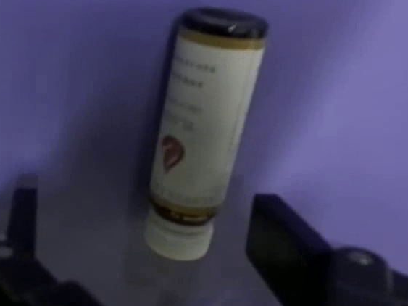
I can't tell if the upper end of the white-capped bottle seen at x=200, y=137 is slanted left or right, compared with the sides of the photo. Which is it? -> Right.
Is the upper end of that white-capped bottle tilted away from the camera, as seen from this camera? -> No.
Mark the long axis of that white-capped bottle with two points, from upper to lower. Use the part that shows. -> x=228, y=9 and x=173, y=258
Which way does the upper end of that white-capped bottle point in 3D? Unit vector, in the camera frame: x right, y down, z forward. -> [0.20, -0.90, -0.38]
